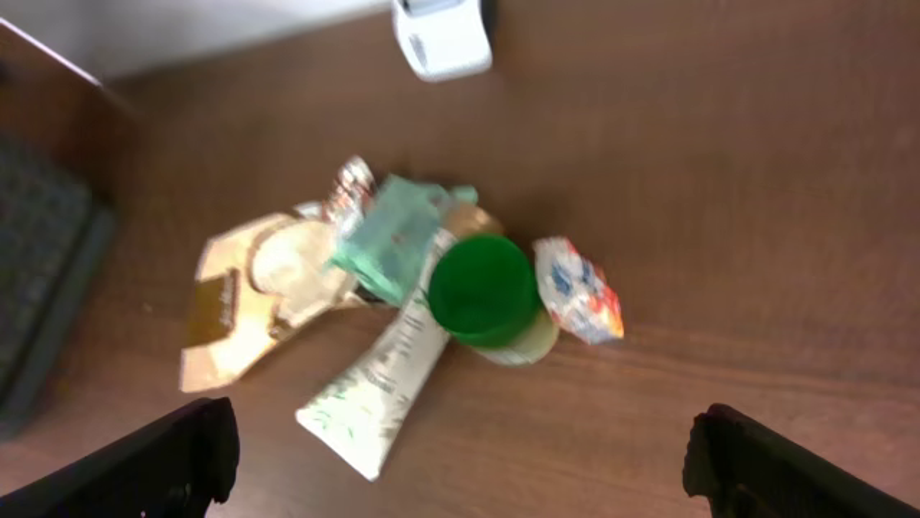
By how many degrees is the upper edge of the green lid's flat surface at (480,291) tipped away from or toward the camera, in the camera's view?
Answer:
20° away.
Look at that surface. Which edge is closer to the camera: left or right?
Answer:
Right.
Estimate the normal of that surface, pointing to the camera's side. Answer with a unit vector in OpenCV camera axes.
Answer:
(-0.38, -0.39, -0.84)
